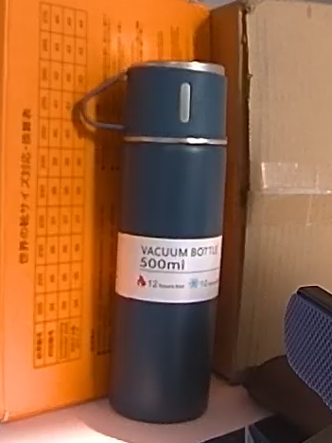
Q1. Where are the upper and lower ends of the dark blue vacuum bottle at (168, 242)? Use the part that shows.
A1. (178, 61) and (154, 422)

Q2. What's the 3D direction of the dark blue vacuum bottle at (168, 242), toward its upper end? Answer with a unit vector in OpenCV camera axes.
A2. (0.06, -0.99, -0.09)

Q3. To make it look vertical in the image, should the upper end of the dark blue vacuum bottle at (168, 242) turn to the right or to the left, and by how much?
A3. Turn it 4 degrees to the left.

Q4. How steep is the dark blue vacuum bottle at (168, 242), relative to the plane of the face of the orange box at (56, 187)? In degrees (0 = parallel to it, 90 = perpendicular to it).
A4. 2 degrees.

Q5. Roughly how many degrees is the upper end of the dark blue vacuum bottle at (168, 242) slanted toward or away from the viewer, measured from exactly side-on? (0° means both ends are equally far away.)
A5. 7 degrees toward the viewer.

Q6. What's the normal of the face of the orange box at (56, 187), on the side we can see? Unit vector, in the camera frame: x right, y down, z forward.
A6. (0.75, 0.06, -0.66)

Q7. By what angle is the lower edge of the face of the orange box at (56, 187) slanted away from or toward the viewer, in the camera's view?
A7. 2 degrees away from the viewer.

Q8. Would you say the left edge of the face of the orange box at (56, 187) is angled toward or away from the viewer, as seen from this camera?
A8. Toward the viewer.

